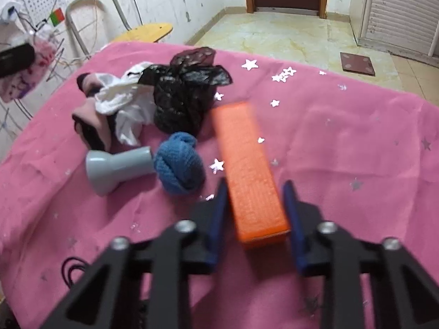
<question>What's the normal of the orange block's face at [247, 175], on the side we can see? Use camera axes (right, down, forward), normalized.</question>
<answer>[-0.20, -0.50, -0.84]</answer>
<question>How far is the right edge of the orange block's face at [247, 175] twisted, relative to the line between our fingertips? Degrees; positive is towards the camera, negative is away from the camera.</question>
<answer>4</answer>
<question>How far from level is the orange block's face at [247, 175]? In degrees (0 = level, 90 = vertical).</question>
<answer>0 deg</answer>
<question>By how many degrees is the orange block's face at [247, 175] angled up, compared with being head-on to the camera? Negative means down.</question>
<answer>28</answer>
